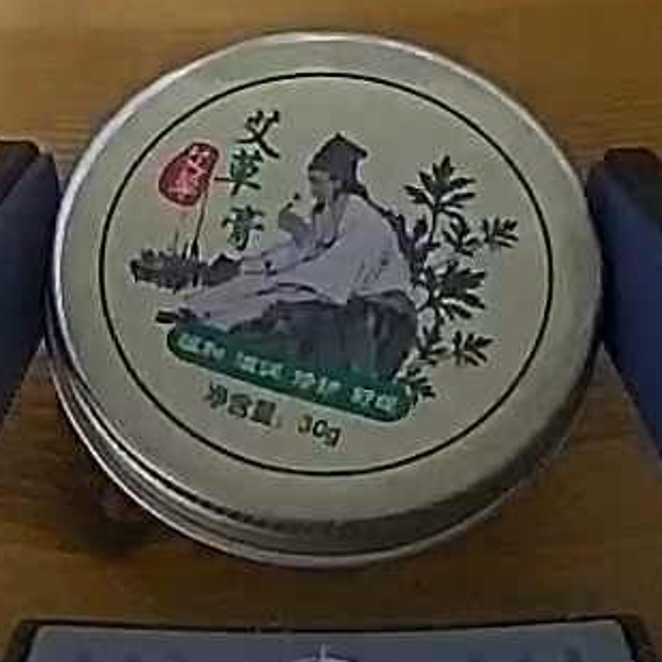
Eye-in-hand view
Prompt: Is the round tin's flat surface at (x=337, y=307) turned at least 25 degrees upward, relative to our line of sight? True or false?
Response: False.

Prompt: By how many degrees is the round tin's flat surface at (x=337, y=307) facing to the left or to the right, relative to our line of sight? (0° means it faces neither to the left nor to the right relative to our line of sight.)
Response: Left by 1 degree.

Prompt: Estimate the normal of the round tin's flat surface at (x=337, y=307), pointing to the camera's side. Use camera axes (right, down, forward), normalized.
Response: [-0.03, -0.25, -0.97]

